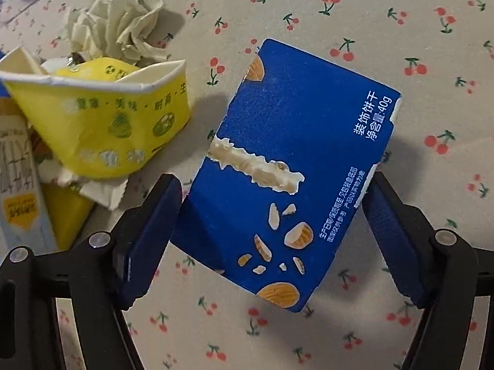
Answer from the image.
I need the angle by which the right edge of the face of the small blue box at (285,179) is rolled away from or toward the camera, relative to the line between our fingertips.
toward the camera by 9 degrees

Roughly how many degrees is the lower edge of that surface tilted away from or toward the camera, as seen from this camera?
away from the camera by 2 degrees

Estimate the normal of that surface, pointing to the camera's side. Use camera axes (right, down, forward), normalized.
(-0.24, 0.05, -0.97)

